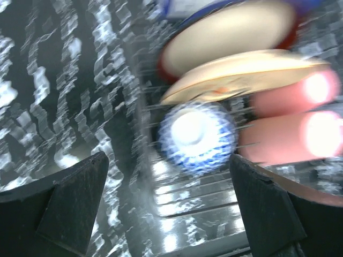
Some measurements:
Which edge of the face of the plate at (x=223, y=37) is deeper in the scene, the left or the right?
Right.
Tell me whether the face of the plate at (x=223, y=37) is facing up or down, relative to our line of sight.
Down.
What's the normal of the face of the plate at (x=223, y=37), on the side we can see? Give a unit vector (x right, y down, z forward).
(0.21, 0.95, -0.24)
